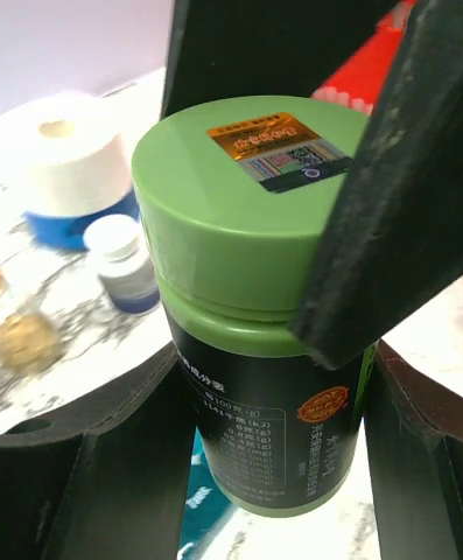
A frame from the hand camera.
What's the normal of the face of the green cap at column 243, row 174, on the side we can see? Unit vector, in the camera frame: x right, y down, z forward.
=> (-0.09, -0.73, -0.68)
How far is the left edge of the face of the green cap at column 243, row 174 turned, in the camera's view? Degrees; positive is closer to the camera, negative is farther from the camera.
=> -7
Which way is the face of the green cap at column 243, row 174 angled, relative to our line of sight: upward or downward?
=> Up.
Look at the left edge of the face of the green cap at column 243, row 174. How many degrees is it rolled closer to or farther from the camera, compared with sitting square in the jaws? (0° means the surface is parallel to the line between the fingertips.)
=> Closer by 1 degree.
